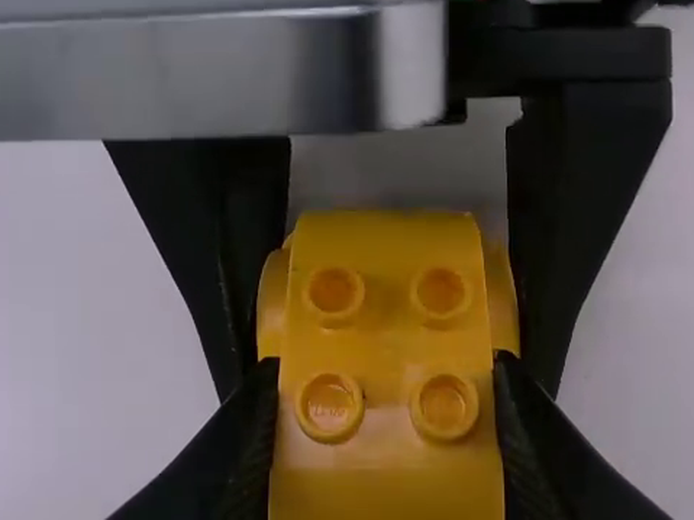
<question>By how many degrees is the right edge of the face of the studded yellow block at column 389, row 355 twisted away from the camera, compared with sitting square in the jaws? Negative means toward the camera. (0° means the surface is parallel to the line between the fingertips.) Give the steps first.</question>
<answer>Normal (right, down, forward): [-0.05, -0.38, -0.93]
Line between the fingertips: [1.00, 0.00, -0.07]
Result: 1</answer>
